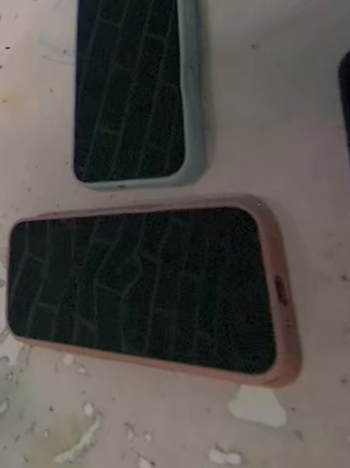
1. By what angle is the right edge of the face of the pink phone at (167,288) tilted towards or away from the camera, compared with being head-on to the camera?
towards by 38°
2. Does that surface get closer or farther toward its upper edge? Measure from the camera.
farther
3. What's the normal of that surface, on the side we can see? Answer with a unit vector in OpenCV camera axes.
[-0.60, -0.25, -0.76]
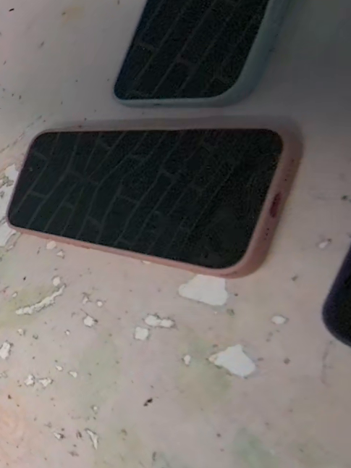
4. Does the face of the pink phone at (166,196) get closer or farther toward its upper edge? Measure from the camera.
farther
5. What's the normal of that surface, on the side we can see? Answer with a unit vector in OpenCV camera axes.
[-0.49, -0.29, -0.82]
